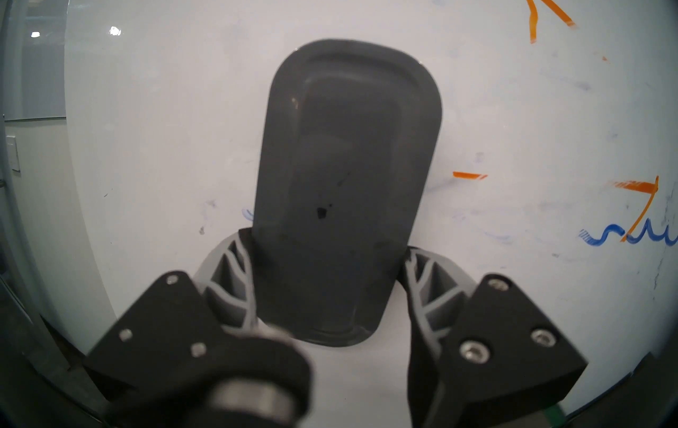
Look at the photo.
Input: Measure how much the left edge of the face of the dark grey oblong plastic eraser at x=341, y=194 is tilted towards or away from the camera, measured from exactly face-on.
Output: away from the camera by 3 deg
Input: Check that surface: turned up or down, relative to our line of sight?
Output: down
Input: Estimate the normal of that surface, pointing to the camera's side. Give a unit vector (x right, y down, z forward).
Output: [-0.05, 0.36, -0.93]
